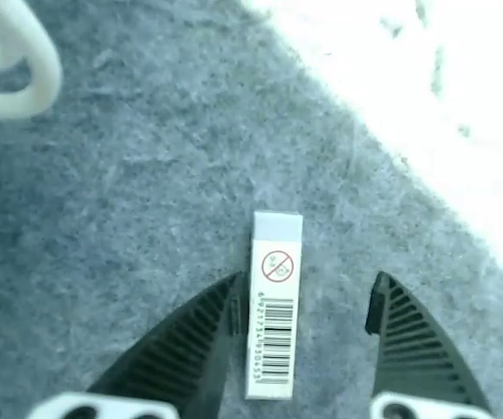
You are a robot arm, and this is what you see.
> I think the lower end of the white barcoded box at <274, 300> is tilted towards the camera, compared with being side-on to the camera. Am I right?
No.
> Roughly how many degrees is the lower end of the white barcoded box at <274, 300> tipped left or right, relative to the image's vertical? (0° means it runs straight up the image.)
4° left.
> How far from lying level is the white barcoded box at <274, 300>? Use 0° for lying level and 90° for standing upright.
1°.
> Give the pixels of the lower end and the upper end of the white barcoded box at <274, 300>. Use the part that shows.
<268, 399> and <280, 212>
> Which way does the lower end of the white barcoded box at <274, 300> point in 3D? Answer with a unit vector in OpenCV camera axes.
x=-0.06, y=0.99, z=0.09
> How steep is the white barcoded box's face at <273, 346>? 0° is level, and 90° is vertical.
6°.
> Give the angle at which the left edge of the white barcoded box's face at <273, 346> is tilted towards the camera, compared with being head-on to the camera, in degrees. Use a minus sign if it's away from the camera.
6
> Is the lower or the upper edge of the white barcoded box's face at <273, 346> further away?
The lower edge.
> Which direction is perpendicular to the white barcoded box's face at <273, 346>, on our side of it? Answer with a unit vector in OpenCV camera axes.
x=0.04, y=0.16, z=-0.99
